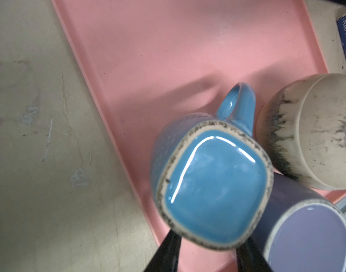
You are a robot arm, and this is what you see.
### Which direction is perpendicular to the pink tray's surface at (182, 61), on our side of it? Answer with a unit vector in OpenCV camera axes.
(-0.01, -0.01, -1.00)

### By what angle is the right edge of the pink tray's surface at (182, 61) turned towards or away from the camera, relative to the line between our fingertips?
12° away

